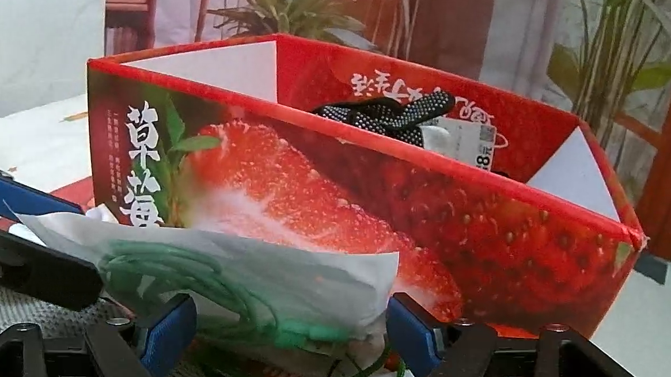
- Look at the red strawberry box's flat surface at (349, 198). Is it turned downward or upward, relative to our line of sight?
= downward
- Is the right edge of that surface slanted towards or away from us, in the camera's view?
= towards us
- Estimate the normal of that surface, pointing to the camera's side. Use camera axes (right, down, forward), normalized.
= [-0.43, 0.33, -0.84]
